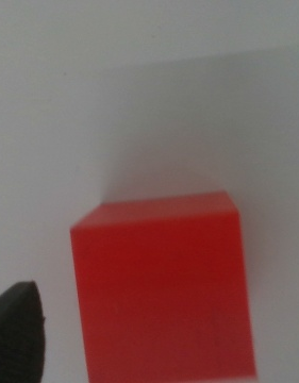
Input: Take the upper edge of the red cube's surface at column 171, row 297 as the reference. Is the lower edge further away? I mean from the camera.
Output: yes
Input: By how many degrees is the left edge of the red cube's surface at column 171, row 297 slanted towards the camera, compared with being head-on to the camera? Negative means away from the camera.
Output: -4
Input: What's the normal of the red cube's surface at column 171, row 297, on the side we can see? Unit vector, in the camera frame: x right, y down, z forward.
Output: x=-0.11, y=0.08, z=-0.99
